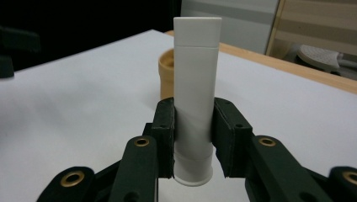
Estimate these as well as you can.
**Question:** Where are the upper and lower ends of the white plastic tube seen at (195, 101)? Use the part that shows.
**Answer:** (198, 17) and (191, 185)

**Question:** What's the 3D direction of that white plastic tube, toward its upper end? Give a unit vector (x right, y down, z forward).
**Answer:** x=0.01, y=-0.95, z=-0.33

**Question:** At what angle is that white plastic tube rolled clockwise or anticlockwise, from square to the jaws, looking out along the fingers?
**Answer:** 0°

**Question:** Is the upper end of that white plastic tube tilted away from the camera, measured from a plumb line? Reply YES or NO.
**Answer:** YES

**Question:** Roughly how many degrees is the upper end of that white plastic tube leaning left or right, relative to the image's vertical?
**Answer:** 3° right

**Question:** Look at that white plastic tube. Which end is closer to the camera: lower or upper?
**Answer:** the upper end

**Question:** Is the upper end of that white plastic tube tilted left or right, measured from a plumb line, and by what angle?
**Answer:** 1° right

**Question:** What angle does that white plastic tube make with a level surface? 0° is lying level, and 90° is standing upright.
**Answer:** 71°

